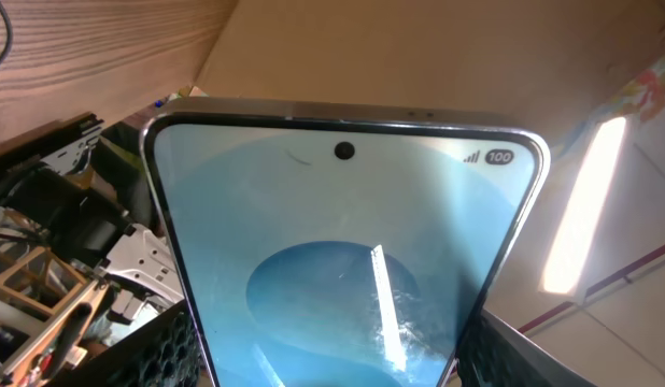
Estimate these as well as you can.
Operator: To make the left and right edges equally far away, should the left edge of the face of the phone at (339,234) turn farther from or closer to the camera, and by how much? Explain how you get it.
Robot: Normal (right, down, forward): [-0.02, 0.50, -0.87]
Result: Turn it 1° closer to the camera
